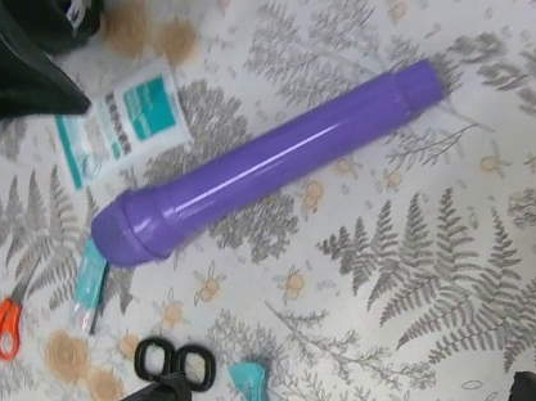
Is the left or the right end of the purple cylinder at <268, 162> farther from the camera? Left
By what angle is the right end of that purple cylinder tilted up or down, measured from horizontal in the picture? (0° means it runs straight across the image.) 28° up
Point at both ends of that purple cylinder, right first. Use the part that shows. <436, 74> and <100, 253>
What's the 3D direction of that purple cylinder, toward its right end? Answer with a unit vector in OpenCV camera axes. (0.86, -0.45, -0.26)
